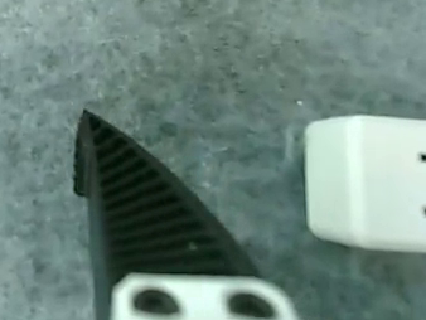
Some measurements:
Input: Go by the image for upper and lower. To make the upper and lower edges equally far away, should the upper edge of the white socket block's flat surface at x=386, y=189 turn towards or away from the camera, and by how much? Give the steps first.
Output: Normal (right, down, forward): x=0.06, y=-0.09, z=-0.99
Result: Turn it towards the camera by 4 deg.
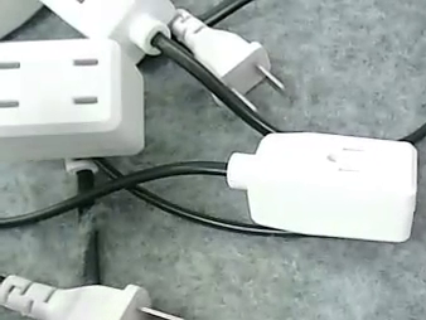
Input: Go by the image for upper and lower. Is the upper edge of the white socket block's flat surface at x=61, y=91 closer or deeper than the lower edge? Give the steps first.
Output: Normal (right, down, forward): x=-0.25, y=-0.40, z=-0.88
Result: Deeper.
